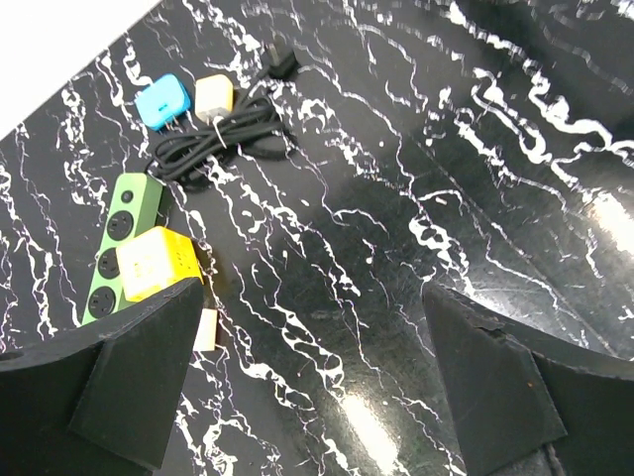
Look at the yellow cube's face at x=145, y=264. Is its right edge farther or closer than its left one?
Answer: closer
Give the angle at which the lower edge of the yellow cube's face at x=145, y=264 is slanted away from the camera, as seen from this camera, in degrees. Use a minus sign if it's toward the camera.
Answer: -14
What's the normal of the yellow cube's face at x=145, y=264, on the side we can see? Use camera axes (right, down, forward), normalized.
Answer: [-0.26, -0.25, -0.93]
